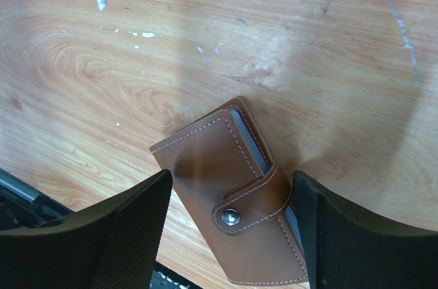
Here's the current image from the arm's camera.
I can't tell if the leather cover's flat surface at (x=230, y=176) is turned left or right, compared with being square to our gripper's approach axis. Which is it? Left.
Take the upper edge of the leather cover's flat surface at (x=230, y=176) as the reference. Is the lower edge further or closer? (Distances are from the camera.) Further.
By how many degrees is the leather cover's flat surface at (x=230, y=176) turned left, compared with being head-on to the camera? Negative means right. 24
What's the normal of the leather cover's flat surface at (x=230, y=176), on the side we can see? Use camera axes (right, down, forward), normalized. [-0.41, 0.31, -0.86]
